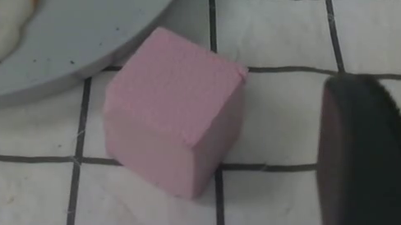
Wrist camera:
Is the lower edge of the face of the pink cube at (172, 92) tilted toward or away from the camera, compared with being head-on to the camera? toward the camera
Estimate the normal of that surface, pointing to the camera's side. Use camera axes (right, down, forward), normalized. (-0.01, -0.54, -0.84)
